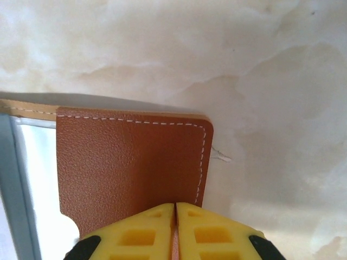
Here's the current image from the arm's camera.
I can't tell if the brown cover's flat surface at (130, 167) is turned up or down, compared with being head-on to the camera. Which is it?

Down.

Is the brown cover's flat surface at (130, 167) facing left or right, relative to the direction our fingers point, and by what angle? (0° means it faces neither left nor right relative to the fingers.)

2° left.

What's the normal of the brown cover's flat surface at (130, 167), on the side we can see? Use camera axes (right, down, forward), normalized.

x=-0.03, y=0.28, z=-0.96

